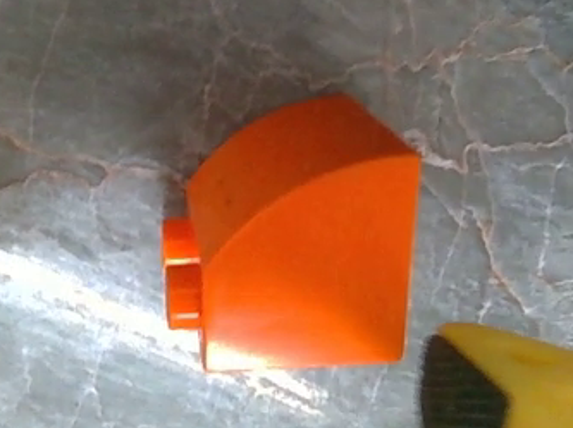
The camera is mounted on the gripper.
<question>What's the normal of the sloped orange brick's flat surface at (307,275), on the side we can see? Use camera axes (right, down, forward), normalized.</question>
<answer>[0.18, 0.39, -0.90]</answer>
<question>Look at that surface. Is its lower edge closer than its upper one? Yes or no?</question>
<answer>no</answer>
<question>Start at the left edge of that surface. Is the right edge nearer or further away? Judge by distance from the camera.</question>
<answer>further away</answer>
